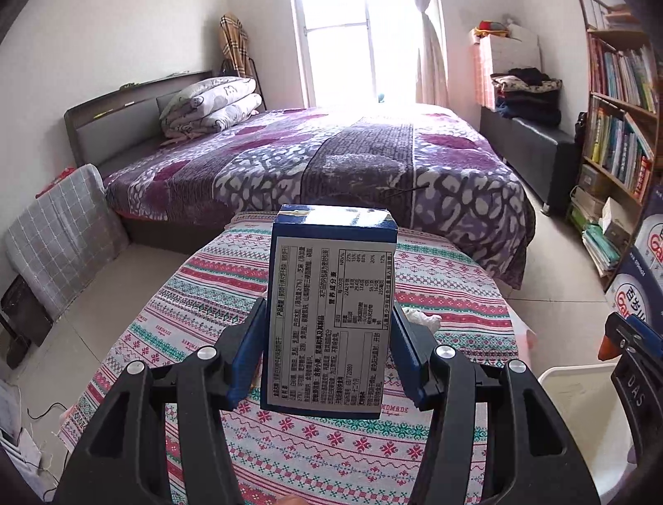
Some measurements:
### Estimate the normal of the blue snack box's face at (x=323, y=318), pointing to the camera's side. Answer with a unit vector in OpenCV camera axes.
(-0.02, -0.16, -0.99)

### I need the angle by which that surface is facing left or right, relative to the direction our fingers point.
left by 3 degrees

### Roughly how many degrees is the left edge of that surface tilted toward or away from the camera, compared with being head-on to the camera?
away by 3 degrees

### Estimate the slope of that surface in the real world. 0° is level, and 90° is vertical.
42 degrees

